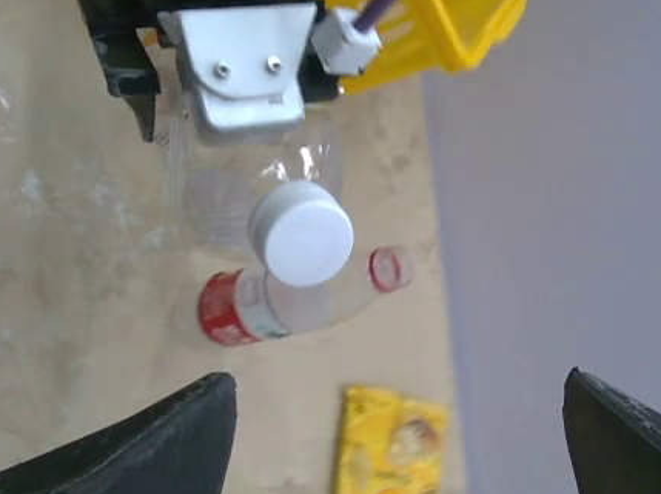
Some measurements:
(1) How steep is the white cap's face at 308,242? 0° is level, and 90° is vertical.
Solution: 48°
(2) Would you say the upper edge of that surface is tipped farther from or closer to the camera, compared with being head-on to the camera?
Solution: closer
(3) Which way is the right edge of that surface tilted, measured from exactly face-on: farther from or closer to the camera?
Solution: farther
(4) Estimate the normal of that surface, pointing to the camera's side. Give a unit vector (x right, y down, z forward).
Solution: [0.31, 0.44, -0.84]
